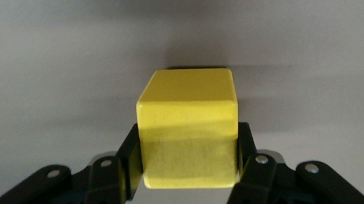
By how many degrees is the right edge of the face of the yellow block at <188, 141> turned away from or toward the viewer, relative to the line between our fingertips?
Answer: toward the viewer by 1°
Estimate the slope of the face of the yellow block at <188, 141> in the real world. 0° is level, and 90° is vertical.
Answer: 5°
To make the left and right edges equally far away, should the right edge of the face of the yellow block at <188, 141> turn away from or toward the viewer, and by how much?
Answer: turn it away from the viewer by 5°
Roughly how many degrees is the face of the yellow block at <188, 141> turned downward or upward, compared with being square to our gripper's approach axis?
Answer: downward by 4°
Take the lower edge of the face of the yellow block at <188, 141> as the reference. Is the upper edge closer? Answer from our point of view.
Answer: yes
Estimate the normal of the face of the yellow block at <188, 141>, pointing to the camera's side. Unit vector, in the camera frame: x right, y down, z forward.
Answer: x=-0.10, y=0.41, z=-0.91
